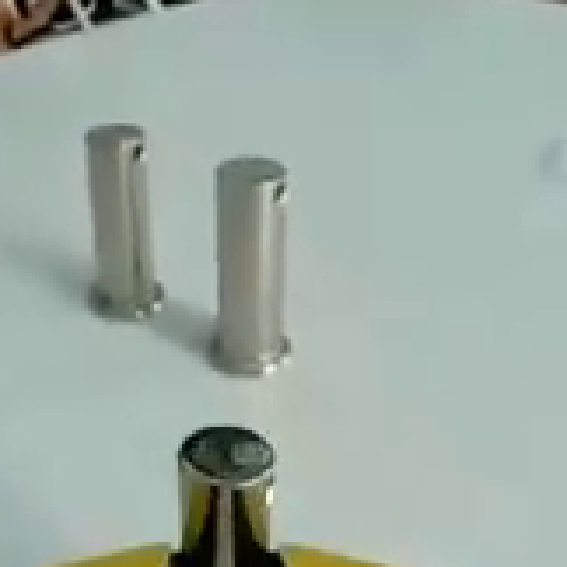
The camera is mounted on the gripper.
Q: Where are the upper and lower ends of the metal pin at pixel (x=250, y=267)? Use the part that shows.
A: (x=253, y=159) and (x=246, y=376)
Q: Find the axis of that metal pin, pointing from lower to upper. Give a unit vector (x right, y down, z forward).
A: x=0.05, y=-0.86, z=-0.51
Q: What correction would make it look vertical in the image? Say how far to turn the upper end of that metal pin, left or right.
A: Turn it 2° left.
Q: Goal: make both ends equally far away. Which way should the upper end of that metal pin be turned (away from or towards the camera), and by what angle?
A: Turn it 31° away from the camera.
